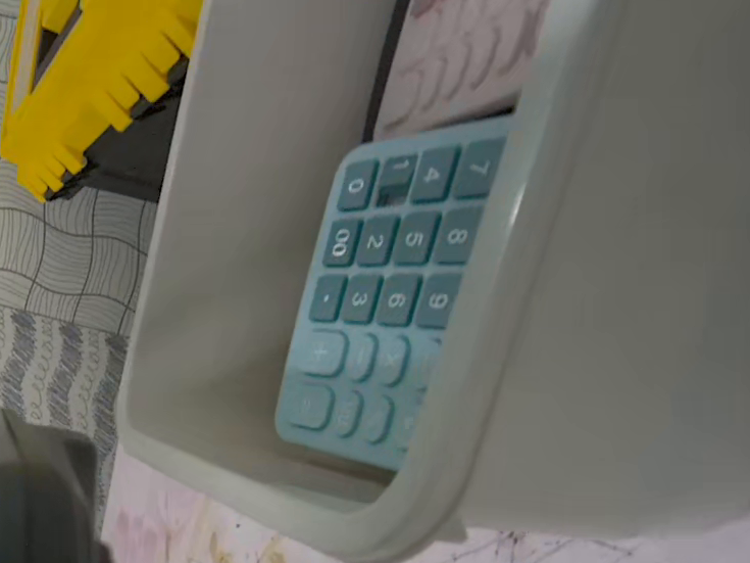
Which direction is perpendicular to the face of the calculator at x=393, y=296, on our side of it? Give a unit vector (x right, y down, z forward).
x=-0.59, y=-0.25, z=-0.77

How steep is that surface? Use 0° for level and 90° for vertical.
14 deg

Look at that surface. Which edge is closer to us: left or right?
right

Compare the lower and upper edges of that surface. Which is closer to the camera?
lower

